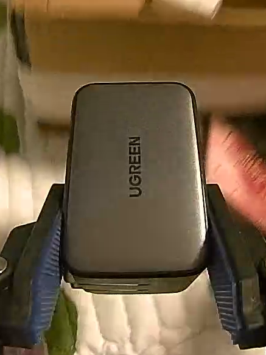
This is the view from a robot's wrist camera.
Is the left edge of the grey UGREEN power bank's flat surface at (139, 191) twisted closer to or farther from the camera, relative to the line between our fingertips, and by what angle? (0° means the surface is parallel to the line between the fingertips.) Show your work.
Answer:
Normal (right, down, forward): x=-0.03, y=-0.41, z=-0.91
Line between the fingertips: x=1.00, y=0.00, z=0.01
Result: Farther from the camera by 2°
